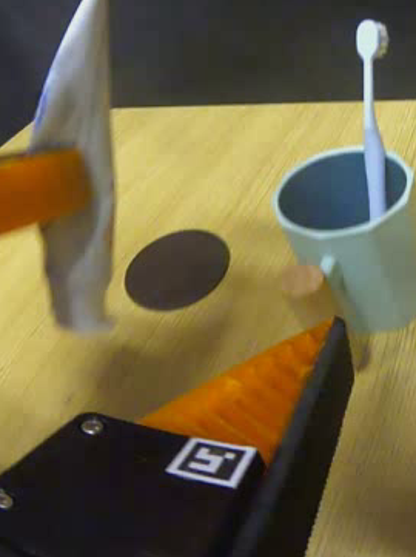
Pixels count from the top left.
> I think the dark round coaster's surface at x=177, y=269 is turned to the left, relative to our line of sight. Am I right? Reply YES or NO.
YES
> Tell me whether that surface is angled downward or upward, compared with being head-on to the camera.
Upward.
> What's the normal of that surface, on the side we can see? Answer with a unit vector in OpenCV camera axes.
(-0.42, -0.61, -0.68)
